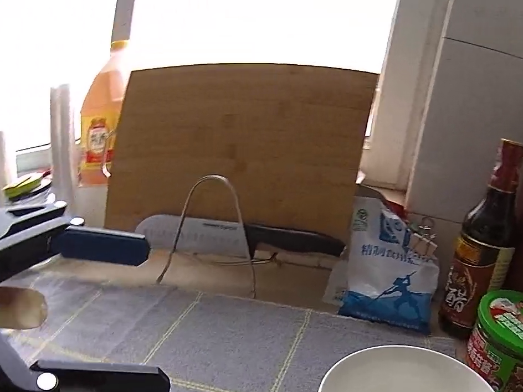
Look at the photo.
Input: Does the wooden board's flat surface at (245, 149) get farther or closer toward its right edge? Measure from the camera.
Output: Closer.
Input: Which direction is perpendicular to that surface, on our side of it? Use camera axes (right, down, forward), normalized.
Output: (-0.25, -0.05, -0.97)
